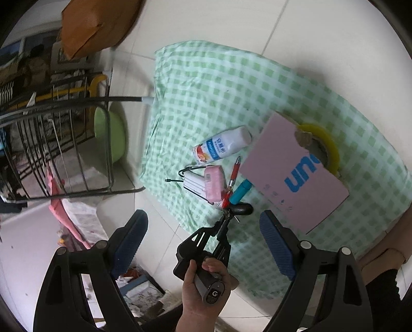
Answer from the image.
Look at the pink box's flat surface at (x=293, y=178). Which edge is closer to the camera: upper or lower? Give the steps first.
Normal (right, down, forward): [-0.61, 0.19, -0.77]
Result: upper
